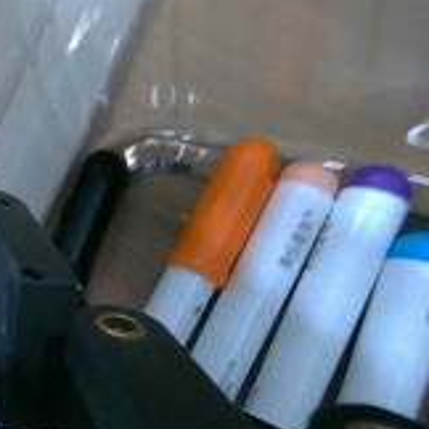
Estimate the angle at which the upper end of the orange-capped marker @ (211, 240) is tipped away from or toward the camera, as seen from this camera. Away from the camera by 14 deg.
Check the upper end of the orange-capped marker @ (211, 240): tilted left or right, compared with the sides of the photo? Right.
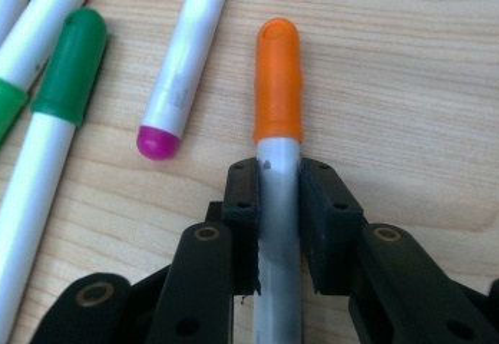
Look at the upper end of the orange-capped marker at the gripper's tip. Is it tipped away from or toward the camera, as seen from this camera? Away from the camera.
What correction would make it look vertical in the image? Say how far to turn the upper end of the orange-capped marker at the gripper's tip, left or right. Turn it left by 2 deg.
